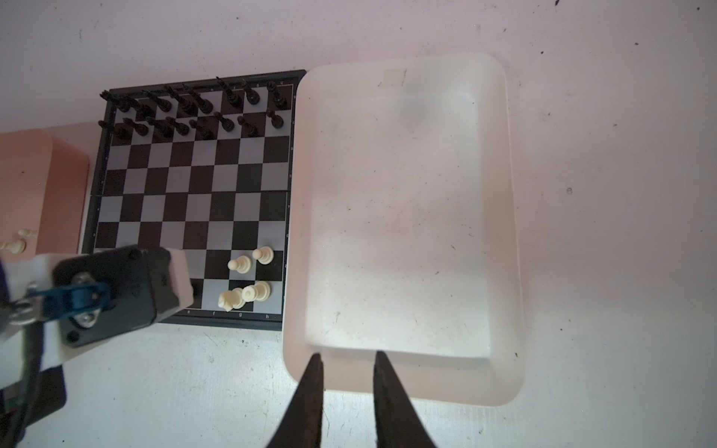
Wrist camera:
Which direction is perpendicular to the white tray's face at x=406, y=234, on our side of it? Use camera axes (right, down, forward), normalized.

[-0.10, -0.15, -0.98]

